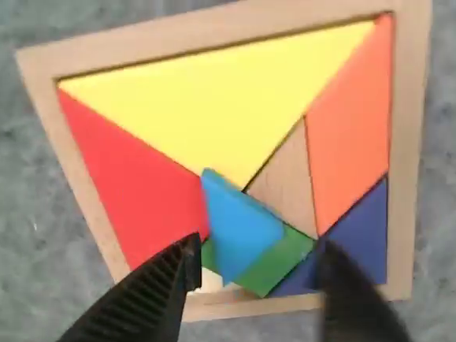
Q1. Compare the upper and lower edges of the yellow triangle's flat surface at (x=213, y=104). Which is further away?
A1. Lower.

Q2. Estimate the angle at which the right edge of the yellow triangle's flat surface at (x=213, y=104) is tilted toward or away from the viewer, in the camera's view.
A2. 0°.

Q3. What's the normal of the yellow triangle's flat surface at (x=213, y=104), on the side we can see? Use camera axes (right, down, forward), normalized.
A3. [0.03, 0.42, -0.91]

